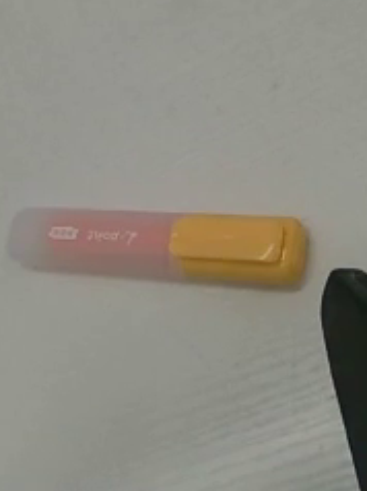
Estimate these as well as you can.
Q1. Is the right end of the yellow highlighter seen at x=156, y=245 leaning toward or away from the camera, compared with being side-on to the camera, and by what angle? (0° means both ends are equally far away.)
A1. Toward the camera by 37 degrees.

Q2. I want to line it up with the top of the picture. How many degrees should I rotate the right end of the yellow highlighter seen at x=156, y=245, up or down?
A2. Turn it up by 3 degrees.

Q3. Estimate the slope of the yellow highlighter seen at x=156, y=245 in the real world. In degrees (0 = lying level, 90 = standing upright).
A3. 9 degrees.

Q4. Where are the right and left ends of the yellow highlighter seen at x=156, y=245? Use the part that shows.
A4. x=306, y=253 and x=9, y=237

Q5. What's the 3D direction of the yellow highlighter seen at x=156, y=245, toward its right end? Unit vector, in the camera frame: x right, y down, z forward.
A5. [0.83, 0.04, -0.55]

